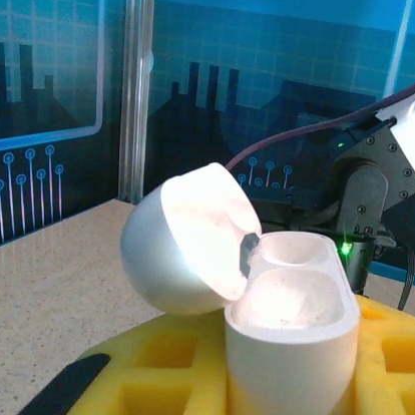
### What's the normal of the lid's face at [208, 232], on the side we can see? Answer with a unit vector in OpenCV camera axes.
x=0.62, y=-0.56, z=-0.54

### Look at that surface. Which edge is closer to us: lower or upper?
Lower.

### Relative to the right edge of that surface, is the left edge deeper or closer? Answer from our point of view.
Closer.

